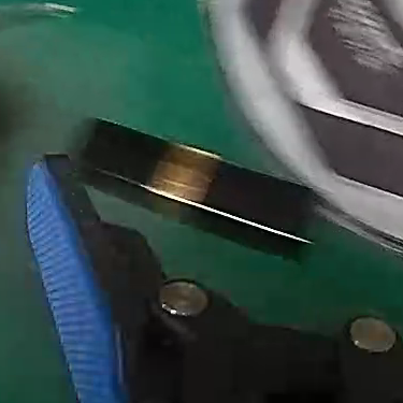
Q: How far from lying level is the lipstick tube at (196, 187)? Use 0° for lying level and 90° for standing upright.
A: 3 degrees
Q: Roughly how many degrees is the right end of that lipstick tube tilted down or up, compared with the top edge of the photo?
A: down by 21 degrees
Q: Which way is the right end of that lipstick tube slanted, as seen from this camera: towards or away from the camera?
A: towards
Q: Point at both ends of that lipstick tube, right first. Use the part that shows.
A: (313, 231) and (79, 141)
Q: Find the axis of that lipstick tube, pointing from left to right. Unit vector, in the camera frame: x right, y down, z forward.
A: x=0.92, y=0.37, z=-0.14
